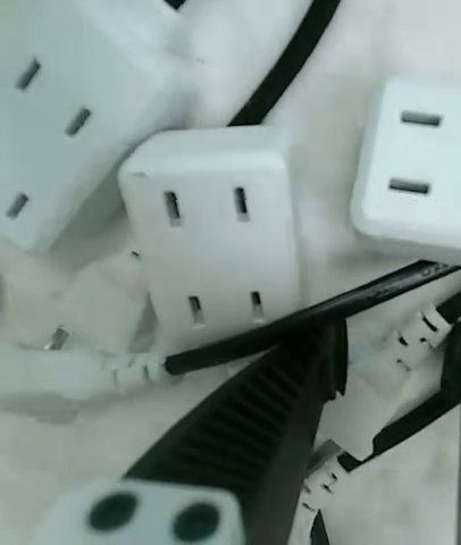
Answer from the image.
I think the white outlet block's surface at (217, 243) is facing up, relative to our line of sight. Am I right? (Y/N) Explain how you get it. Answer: Normal (right, down, forward): (-0.30, 0.47, -0.83)
Result: N
